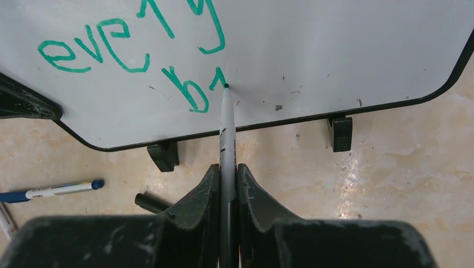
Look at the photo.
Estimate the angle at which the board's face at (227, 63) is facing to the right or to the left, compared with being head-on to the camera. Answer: 4 deg to the left.
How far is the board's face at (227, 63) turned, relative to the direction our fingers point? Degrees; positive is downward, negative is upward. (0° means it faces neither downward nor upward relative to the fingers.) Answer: 1
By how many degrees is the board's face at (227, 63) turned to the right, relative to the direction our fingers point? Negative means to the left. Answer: -2
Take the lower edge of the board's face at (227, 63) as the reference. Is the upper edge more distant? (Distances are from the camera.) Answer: No.
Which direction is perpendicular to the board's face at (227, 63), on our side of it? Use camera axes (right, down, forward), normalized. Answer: [-0.03, 0.77, -0.64]
